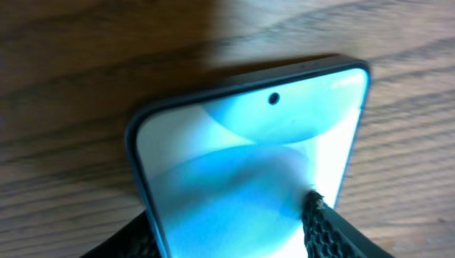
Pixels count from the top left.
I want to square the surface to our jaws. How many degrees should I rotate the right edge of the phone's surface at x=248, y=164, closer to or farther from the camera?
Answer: turn it closer to the camera by 14 degrees
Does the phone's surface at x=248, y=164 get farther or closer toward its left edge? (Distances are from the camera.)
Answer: closer
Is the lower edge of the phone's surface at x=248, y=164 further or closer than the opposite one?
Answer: further
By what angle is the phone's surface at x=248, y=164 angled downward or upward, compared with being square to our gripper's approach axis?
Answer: down by 1 degree
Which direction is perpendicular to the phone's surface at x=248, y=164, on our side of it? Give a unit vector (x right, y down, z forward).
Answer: (0.23, 0.45, -0.87)
